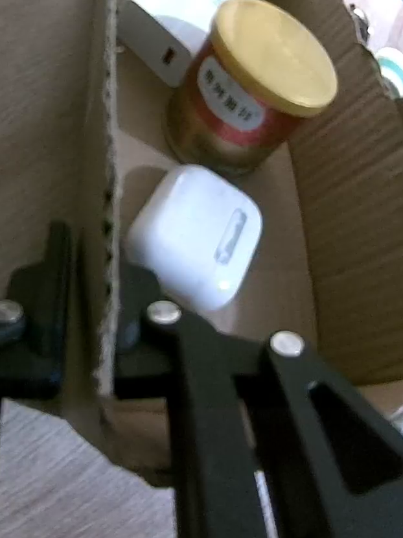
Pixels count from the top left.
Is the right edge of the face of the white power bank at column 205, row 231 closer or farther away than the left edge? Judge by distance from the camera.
farther away
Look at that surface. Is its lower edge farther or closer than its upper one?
closer
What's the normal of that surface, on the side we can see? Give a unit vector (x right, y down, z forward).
[0.44, -0.33, -0.84]
